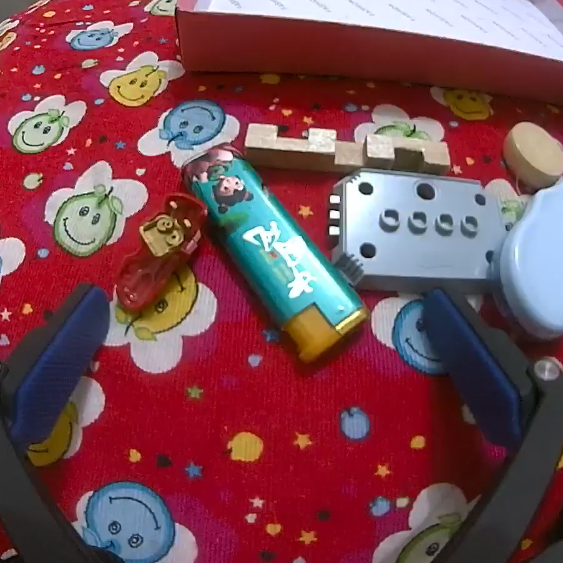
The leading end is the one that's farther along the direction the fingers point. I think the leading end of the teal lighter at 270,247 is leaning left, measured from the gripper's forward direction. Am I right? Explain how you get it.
Ends: upper 204,151; lower 339,341
Axis, lower to upper (right, down, forward): x=-0.54, y=-0.78, z=0.32
Fingers: x=-0.05, y=-0.51, z=0.86
Result: Yes

